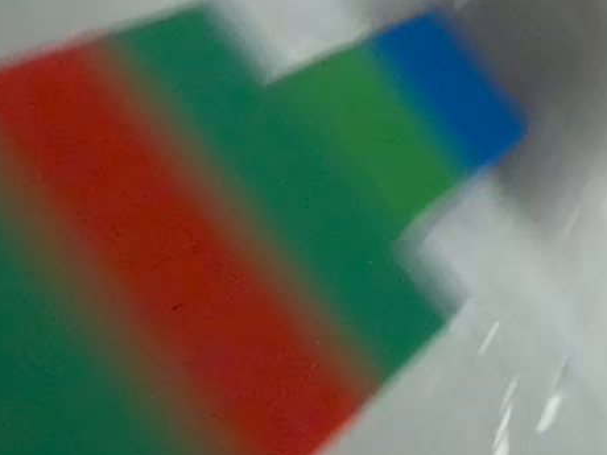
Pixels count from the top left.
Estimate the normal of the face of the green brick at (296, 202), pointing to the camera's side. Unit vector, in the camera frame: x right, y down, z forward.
[0.58, -0.45, -0.68]
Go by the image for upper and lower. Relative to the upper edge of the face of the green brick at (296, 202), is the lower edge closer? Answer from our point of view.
Yep
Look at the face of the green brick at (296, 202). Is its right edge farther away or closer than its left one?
Farther away
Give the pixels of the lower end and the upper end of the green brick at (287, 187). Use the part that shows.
(424, 345) and (142, 21)
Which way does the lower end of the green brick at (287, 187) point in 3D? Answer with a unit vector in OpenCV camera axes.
[0.65, 0.76, 0.04]
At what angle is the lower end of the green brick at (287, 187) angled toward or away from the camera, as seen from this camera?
0 deg
